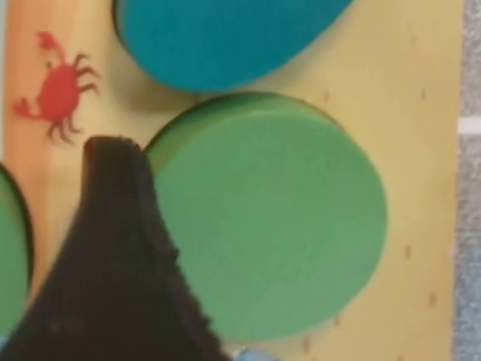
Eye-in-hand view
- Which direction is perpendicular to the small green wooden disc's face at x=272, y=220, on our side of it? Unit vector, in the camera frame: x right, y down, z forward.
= x=0.24, y=0.38, z=-0.89
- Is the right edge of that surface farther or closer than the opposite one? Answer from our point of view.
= Farther
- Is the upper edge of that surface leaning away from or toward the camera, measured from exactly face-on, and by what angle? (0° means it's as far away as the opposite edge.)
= Toward the camera by 25°
